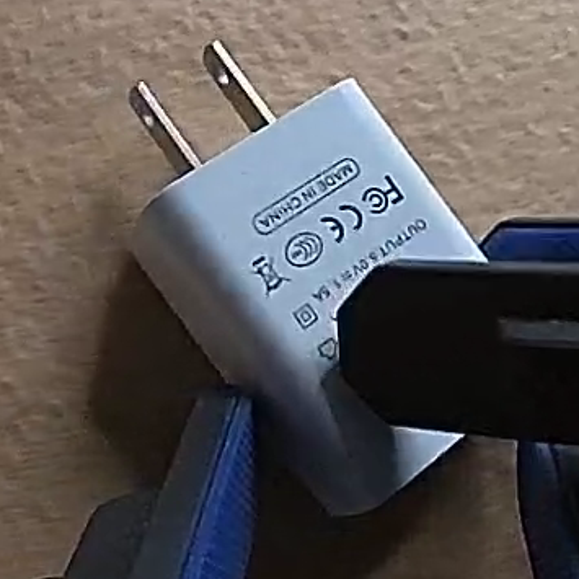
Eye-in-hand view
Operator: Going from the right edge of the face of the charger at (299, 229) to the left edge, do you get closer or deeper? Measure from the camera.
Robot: Closer
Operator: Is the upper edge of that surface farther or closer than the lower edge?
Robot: Farther
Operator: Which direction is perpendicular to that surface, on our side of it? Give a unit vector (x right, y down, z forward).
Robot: (0.27, -0.17, -0.95)
